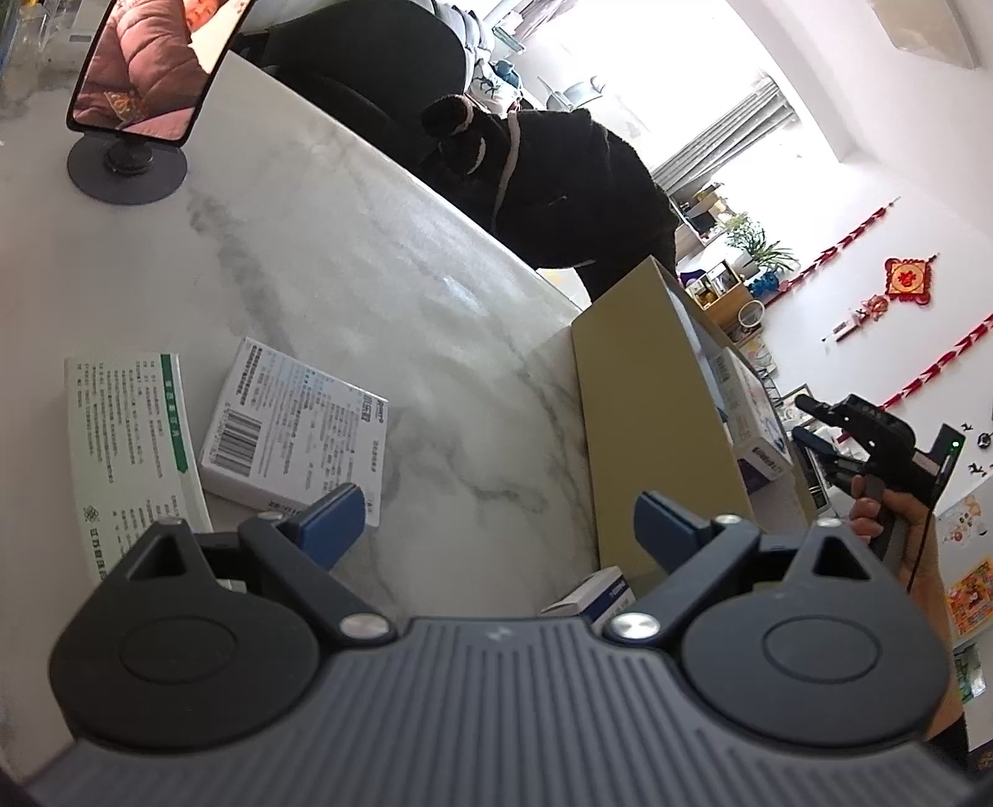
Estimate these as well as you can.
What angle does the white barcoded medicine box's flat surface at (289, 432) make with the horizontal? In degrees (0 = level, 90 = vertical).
1°.
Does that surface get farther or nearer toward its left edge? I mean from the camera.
Nearer.
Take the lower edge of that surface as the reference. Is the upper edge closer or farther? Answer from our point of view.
Farther.
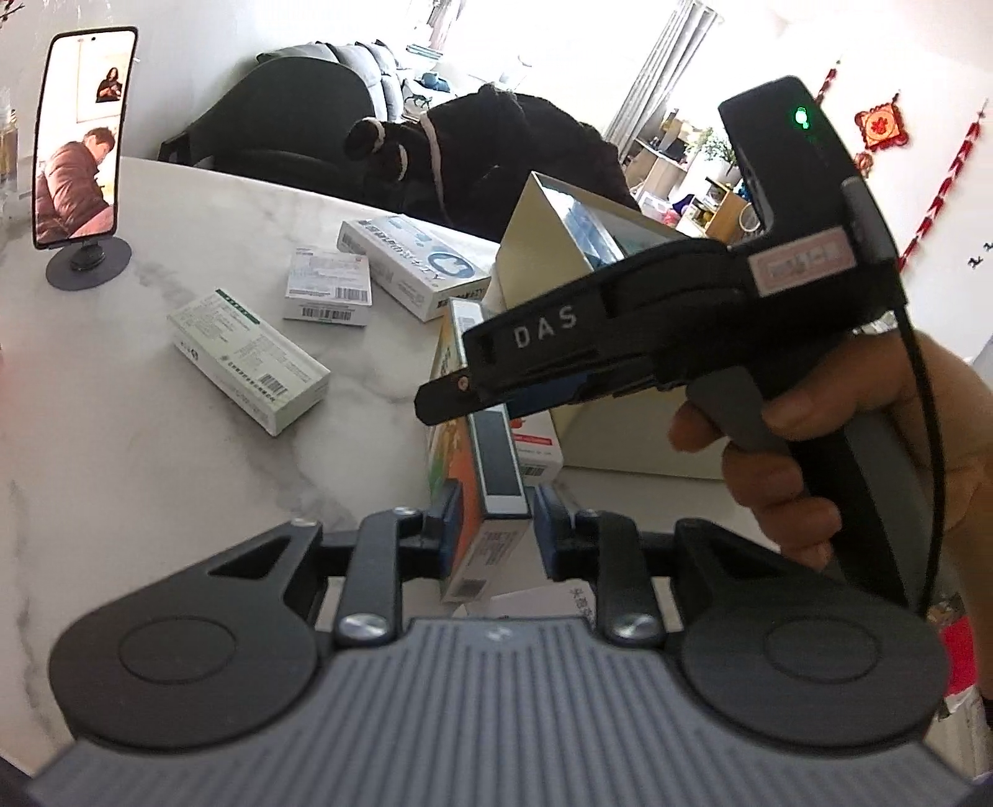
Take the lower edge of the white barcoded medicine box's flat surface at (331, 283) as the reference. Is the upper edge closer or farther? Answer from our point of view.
Farther.
